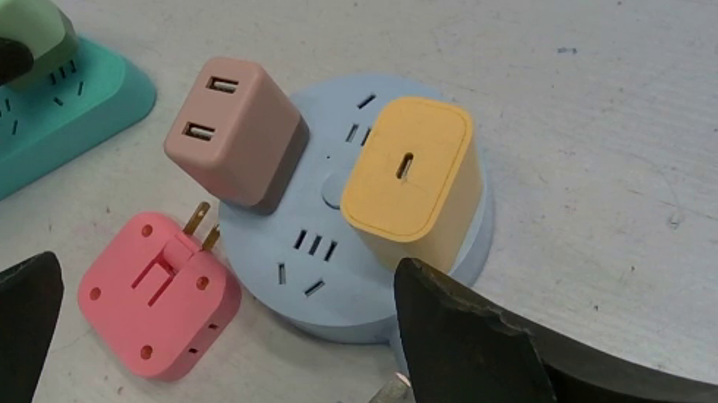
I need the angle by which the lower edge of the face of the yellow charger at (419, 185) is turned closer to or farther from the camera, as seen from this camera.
Closer by 24 degrees

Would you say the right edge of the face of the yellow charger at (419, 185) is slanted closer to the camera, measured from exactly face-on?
Yes

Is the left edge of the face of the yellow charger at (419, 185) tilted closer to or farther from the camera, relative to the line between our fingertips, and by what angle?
Farther by 25 degrees

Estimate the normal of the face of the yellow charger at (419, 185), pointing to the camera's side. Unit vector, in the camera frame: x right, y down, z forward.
x=-0.25, y=-0.37, z=-0.89

